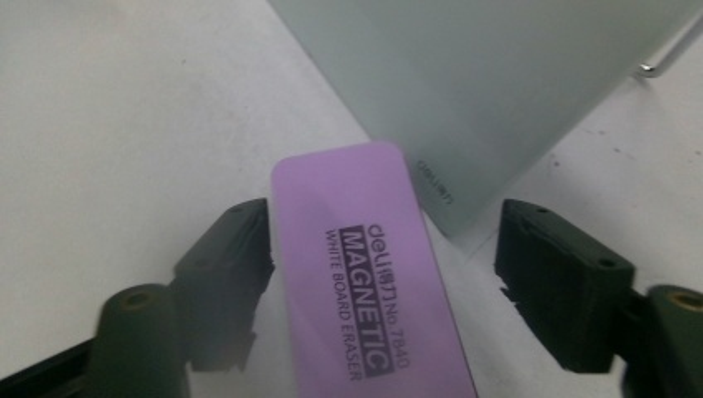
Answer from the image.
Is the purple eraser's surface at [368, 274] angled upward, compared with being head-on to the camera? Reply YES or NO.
YES
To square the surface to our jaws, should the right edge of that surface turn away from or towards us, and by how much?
Turn it away from us by 2°
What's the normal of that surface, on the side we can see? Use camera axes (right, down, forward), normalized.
[-0.02, -0.42, -0.91]
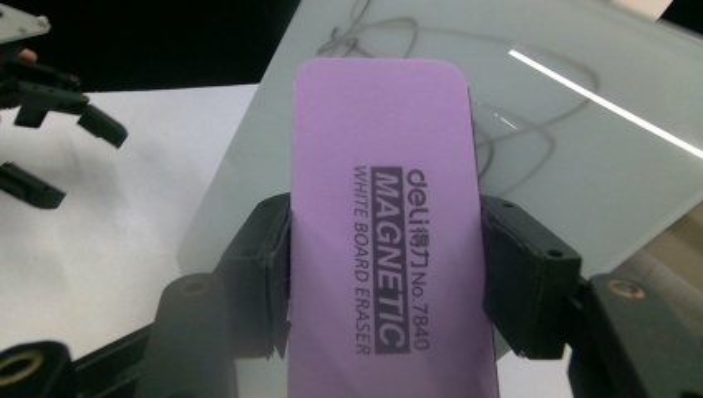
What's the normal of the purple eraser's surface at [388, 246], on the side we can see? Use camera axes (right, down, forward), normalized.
[0.00, -0.12, -0.99]
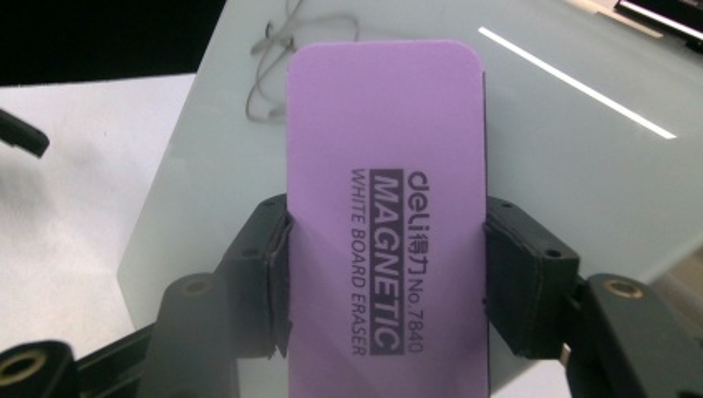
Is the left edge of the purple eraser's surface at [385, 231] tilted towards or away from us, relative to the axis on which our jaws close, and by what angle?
Away by 5°
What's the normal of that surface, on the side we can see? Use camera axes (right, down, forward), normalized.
[-0.09, 0.01, -1.00]
